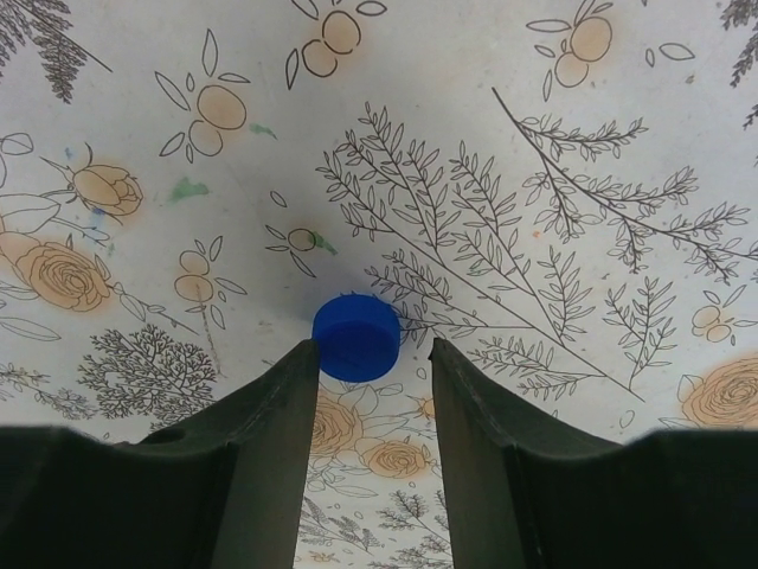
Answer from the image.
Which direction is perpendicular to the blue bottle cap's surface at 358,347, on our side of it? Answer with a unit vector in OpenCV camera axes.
[-0.01, 0.53, -0.85]
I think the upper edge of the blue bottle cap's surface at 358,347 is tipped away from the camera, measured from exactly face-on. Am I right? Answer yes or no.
No.
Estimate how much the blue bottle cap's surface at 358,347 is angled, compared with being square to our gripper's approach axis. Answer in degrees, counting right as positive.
0
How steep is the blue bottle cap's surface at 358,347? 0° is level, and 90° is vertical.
2 deg.
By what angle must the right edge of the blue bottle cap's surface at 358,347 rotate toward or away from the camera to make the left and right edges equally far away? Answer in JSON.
{"turn": "away", "degrees": 3}
